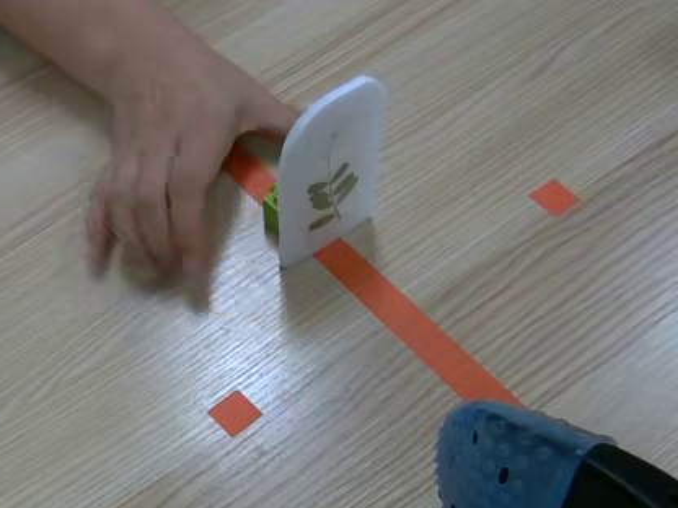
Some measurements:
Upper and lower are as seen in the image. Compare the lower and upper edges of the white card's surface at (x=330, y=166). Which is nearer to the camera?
upper
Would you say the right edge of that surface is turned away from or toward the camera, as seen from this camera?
away
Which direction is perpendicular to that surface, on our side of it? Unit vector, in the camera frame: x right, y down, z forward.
(0.65, 0.59, -0.47)
